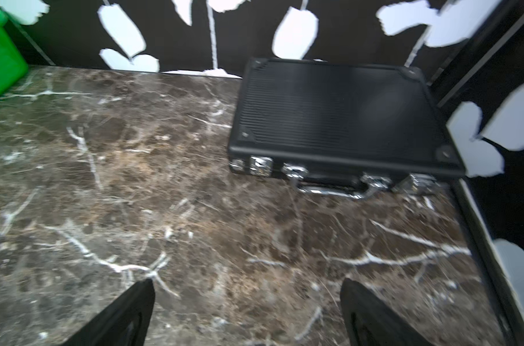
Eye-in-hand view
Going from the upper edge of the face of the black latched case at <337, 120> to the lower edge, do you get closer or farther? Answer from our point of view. Closer.
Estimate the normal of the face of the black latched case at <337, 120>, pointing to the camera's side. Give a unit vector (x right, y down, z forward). x=0.06, y=-0.51, z=-0.86
